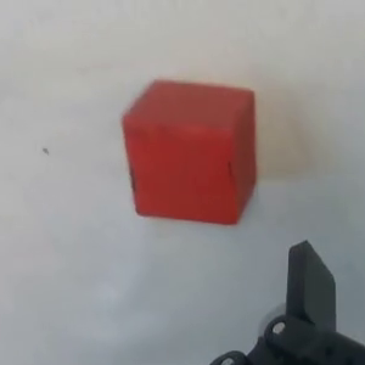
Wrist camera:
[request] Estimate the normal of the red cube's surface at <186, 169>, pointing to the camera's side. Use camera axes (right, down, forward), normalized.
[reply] [-0.28, 0.45, -0.85]
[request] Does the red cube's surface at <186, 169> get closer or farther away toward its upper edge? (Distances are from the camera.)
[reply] closer
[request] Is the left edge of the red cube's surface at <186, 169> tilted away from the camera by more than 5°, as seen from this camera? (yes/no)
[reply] yes
